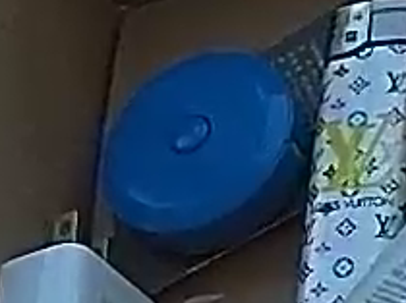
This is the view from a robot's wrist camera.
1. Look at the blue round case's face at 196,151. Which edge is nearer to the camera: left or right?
The right edge
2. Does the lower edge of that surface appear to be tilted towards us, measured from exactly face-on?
Yes
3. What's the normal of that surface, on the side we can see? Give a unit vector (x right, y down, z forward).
x=-0.43, y=-0.51, z=-0.75
